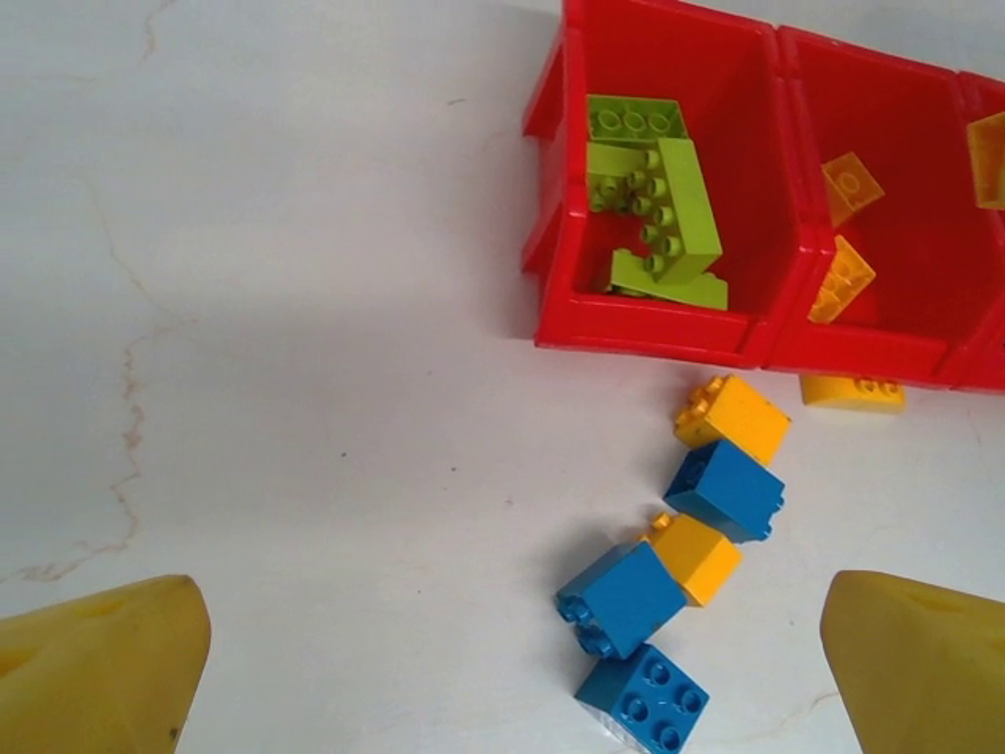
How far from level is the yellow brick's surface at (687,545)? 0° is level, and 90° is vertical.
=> 42°
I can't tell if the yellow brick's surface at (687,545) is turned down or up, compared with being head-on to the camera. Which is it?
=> up
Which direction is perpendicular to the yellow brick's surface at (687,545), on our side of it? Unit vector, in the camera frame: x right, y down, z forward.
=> (-0.31, -0.69, -0.65)
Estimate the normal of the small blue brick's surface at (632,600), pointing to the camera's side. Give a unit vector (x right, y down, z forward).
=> (0.22, -0.33, -0.92)
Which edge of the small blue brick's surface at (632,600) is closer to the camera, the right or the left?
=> left
